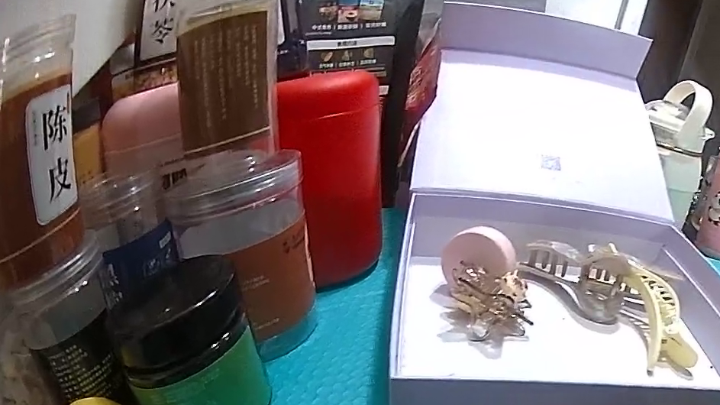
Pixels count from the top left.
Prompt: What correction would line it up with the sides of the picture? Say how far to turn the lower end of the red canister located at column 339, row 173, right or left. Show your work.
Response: Ends: lower column 357, row 278; upper column 328, row 70
Result: turn it left by 8 deg

